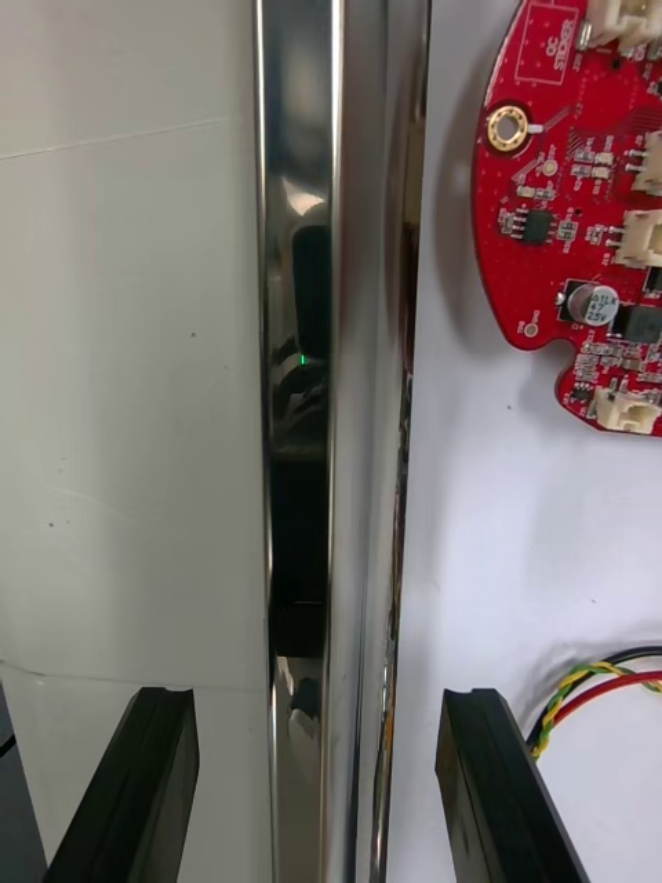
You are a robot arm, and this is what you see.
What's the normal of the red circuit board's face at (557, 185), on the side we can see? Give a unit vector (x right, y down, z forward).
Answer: (0.01, 0.35, -0.94)
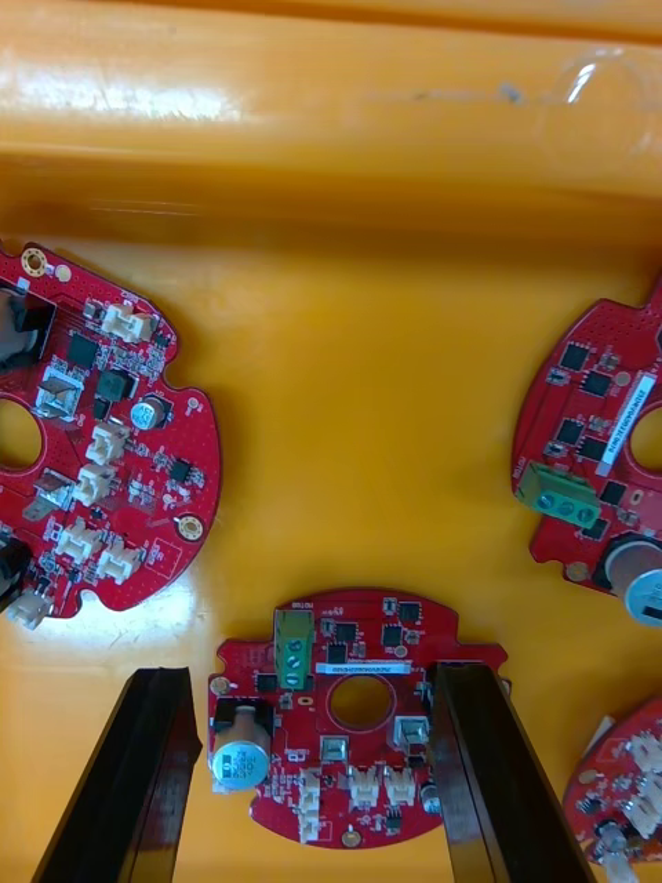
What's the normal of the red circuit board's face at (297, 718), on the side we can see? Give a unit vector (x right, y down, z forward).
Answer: (0.05, 0.21, -0.98)
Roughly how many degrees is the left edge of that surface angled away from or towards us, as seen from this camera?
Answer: 0 degrees
